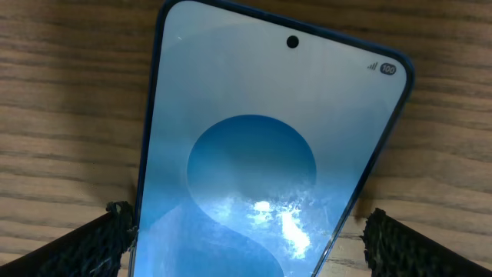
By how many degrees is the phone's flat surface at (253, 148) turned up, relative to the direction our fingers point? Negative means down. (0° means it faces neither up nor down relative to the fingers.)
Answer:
7
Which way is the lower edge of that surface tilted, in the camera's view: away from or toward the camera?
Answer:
Away.
